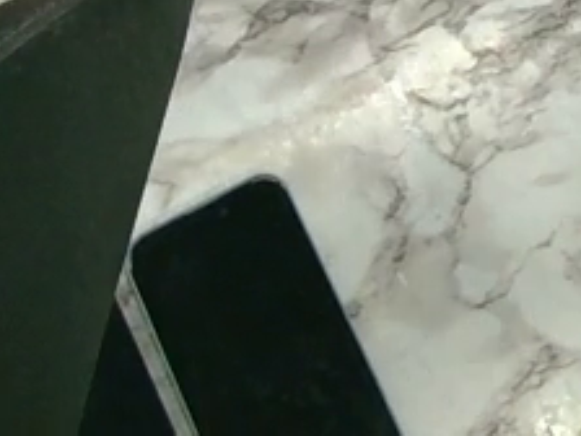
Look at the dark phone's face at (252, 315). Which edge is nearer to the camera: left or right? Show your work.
Normal (right, down, forward): (0.25, -0.11, -0.96)
Result: the left edge

